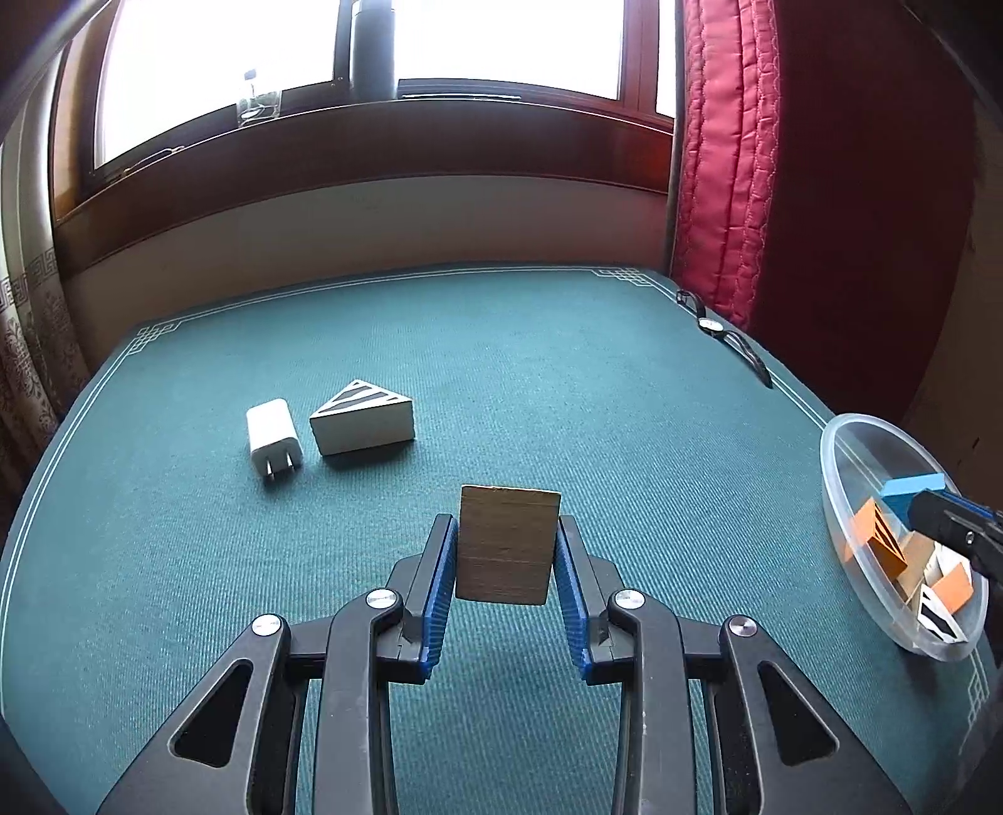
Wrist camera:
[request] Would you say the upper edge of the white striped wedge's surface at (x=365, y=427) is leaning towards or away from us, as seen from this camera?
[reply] Towards us
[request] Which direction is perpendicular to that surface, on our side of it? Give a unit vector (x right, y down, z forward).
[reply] [0.35, 0.57, -0.74]
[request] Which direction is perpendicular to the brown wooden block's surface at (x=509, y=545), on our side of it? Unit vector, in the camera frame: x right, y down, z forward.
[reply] [-0.05, 0.01, -1.00]
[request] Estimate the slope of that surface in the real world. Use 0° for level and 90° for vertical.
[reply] 52°
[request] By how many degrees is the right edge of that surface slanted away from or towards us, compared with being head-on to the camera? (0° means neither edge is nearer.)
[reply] Towards us by 2°
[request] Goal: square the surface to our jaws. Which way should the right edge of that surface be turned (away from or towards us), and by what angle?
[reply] Turn it away from us by 4°
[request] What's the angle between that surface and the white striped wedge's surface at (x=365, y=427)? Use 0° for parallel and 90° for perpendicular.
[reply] 43°
